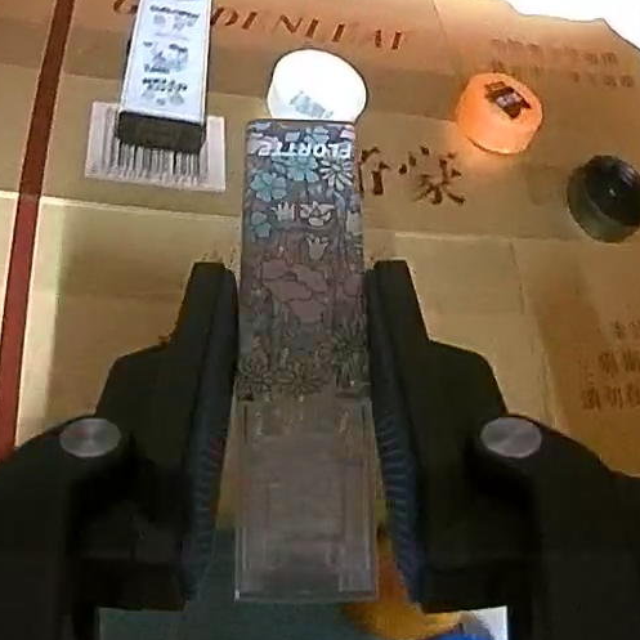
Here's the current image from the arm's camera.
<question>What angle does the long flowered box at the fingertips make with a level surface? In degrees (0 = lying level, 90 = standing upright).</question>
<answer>10 deg</answer>
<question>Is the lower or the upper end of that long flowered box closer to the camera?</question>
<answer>Lower</answer>
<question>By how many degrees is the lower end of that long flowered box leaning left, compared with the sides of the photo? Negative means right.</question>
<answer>0</answer>
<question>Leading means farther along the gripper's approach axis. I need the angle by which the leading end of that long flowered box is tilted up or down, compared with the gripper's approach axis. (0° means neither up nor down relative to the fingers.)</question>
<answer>Up by 39 deg</answer>
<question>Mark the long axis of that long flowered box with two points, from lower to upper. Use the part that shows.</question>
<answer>x=302, y=604 and x=305, y=118</answer>
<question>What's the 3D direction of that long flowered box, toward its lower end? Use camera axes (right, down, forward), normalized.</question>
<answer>(0.00, 0.95, -0.32)</answer>
